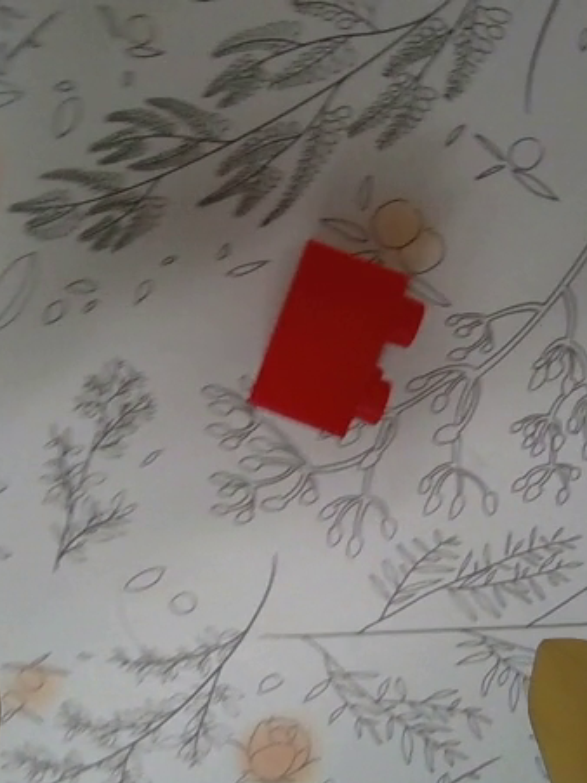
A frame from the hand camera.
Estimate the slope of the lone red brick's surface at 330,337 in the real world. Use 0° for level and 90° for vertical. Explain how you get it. Normal (right, down, forward): [-0.05, 0.17, -0.98]
Up: [-0.03, 0.18, -0.98]
Result: 1°
